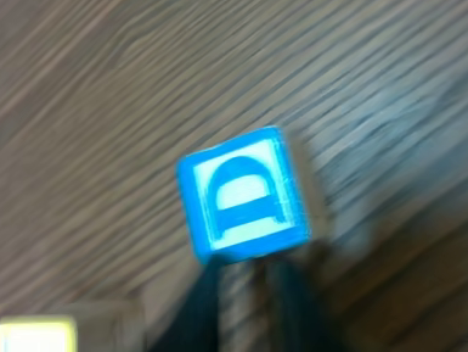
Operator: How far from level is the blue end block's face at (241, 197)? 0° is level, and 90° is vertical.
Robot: 2 degrees
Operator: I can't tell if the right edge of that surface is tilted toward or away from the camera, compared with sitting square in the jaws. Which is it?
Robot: toward the camera
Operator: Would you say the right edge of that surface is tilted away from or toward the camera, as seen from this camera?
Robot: toward the camera
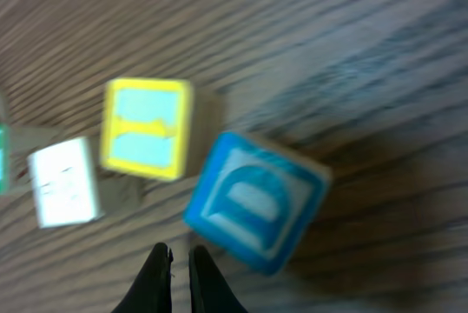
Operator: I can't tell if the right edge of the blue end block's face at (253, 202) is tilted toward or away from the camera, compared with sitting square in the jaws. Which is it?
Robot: toward the camera
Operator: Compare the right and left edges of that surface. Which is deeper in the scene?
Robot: the left edge
